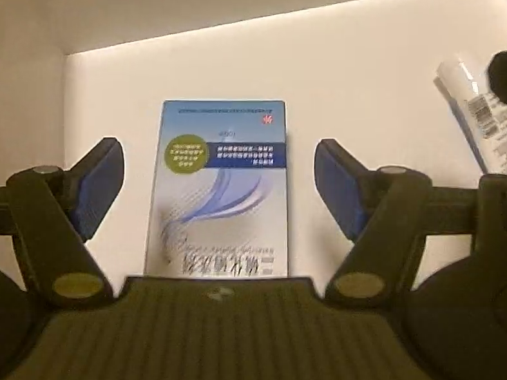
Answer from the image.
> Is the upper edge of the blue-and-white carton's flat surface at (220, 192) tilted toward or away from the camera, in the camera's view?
away
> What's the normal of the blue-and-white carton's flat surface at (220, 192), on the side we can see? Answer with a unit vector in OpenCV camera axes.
x=0.00, y=-0.34, z=-0.94
